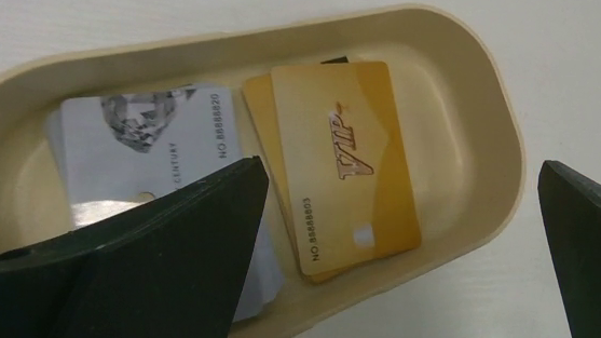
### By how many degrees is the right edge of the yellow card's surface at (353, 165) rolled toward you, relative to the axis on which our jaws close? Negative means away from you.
-28

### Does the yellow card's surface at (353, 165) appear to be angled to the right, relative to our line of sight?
yes

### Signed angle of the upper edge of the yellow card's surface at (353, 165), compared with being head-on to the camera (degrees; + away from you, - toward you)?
7

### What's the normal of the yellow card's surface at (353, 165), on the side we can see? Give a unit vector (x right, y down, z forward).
[0.23, -0.11, -0.97]

